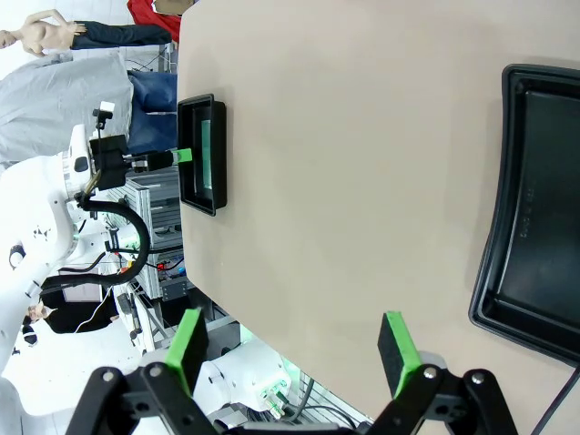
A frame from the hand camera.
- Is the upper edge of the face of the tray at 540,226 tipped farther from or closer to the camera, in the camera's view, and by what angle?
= 10 deg closer
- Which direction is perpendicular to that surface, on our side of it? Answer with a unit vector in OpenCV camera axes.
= [-0.74, 0.16, -0.66]
